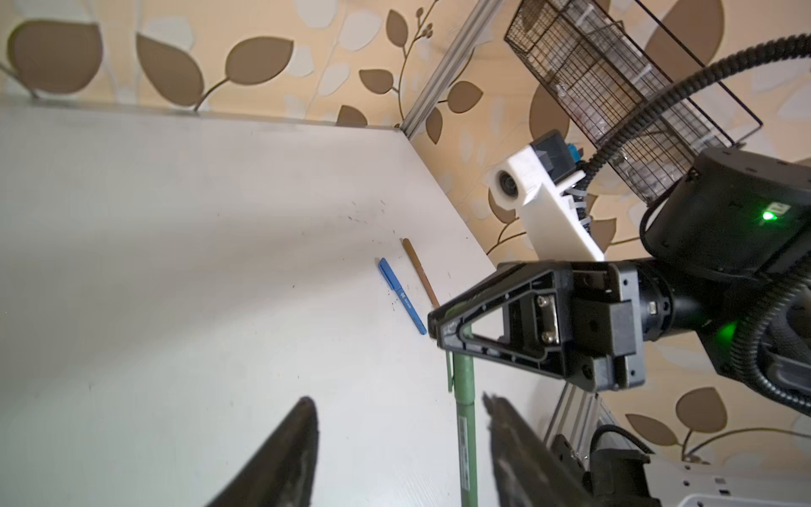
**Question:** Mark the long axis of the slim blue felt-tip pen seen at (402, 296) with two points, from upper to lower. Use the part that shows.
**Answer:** (379, 259) and (425, 334)

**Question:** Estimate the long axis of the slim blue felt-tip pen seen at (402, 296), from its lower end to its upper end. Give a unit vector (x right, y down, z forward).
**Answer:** (-0.56, -0.81, 0.16)

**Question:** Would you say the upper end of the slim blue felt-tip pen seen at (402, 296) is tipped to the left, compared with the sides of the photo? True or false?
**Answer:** True.

